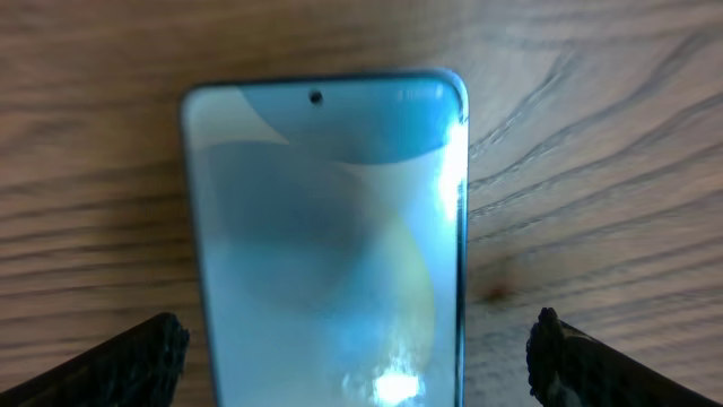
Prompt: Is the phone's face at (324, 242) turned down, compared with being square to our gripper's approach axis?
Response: No

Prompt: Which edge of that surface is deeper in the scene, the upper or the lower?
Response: Lower

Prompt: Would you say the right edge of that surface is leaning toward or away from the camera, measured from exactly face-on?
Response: Toward

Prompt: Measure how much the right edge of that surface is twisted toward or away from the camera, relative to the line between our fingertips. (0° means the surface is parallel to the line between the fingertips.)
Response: 4 degrees toward

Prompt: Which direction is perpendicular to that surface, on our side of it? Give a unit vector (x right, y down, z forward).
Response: x=-0.07, y=0.19, z=-0.98

